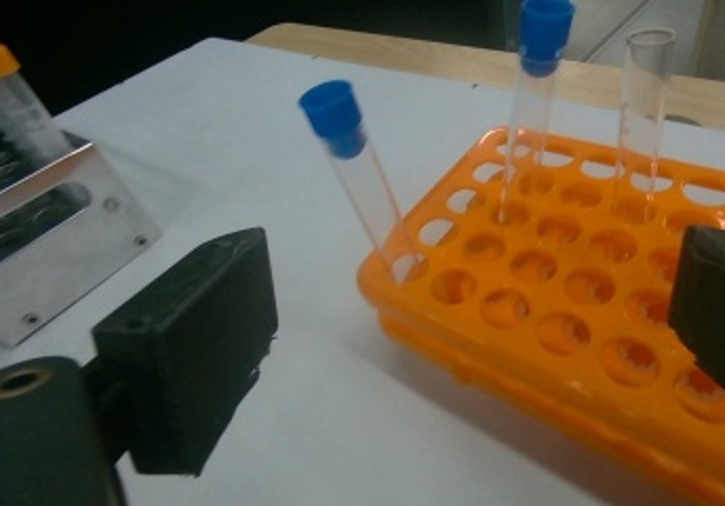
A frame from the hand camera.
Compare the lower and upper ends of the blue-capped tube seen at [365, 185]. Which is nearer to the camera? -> upper
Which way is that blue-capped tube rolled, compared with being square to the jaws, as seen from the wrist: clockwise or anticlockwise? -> anticlockwise
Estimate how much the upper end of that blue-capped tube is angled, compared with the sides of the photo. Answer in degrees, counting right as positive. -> -25
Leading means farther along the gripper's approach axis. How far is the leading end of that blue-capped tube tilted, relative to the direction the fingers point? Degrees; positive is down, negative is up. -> 58
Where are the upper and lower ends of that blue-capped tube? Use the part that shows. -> [318, 84] and [409, 278]
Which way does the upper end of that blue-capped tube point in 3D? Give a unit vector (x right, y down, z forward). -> (-0.34, -0.62, -0.70)
